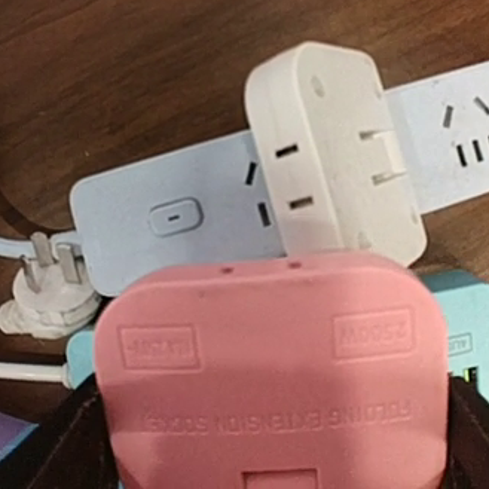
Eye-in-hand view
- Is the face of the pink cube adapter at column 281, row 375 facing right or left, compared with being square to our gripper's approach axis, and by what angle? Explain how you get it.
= Normal (right, down, forward): (-0.09, 0.13, -0.99)
Fingers: (0.06, -0.58, 0.81)
Result: left by 2 degrees
